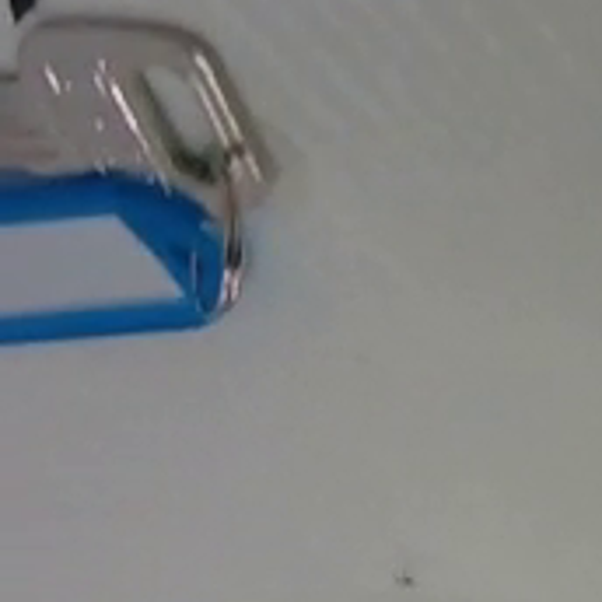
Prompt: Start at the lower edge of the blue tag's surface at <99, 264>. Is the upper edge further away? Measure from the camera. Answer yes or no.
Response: No.

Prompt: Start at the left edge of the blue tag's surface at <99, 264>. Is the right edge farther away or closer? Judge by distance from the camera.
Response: Closer.

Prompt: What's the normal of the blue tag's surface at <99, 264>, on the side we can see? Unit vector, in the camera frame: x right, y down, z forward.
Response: (-0.43, 0.68, -0.60)

